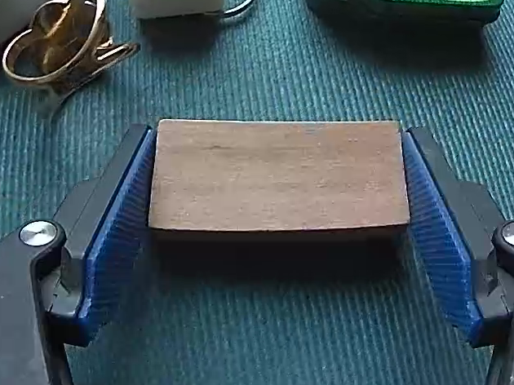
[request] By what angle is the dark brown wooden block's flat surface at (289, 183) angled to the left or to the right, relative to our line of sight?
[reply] Right by 5°.
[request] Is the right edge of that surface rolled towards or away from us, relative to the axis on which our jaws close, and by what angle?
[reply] Away by 3°.
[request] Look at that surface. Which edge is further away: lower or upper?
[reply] Upper.
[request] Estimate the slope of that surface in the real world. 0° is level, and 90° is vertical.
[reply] 4°.
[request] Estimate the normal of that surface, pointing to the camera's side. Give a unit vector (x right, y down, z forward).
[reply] x=0.02, y=-0.29, z=-0.96
